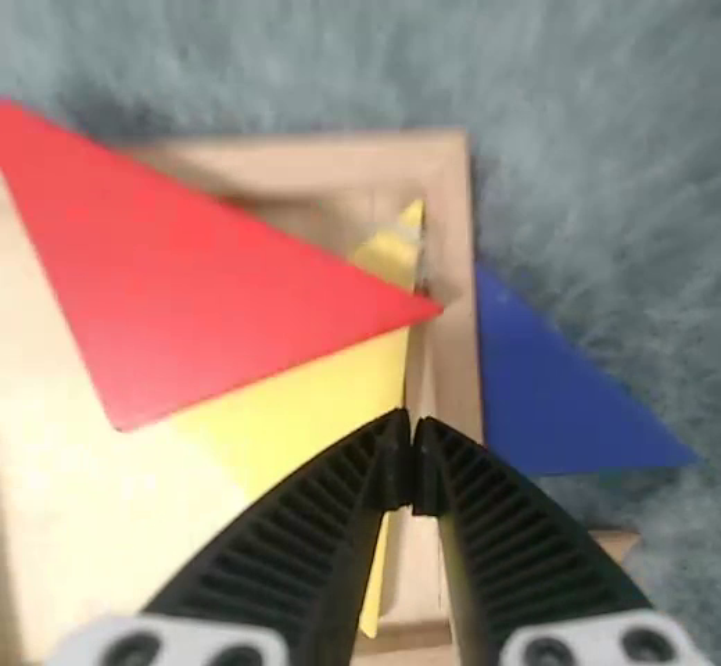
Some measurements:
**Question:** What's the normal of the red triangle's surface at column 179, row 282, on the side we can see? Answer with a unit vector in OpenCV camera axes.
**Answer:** [-0.01, 0.11, -0.99]

